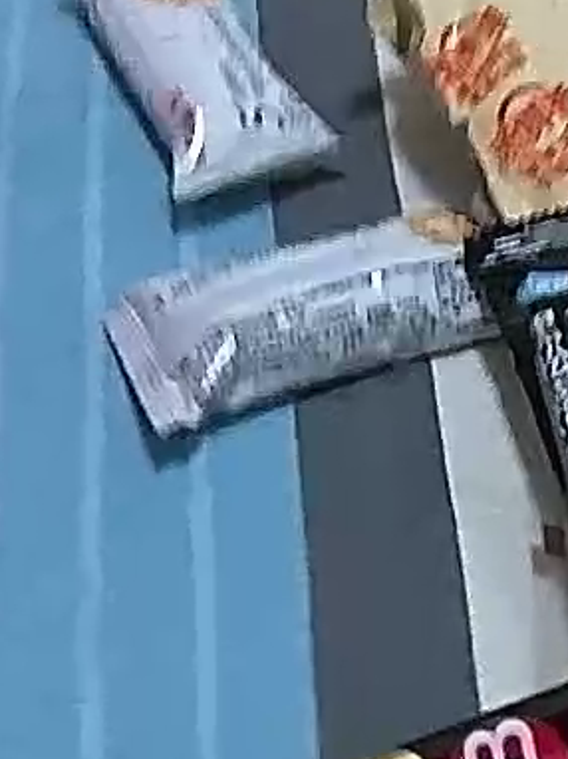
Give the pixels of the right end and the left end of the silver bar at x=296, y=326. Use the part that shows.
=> x=476, y=273 and x=118, y=382
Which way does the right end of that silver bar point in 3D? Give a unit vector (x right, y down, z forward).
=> x=0.91, y=-0.29, z=0.30
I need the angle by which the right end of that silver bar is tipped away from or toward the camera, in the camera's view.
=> away by 19°
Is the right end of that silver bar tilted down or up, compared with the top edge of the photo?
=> up
